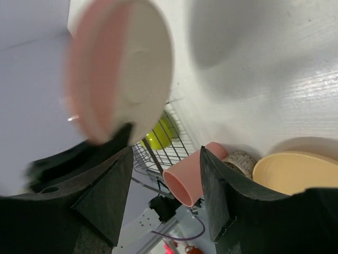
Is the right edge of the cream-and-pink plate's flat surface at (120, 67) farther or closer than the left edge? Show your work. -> Normal (right, down, forward): (0.84, 0.27, -0.47)
Result: farther
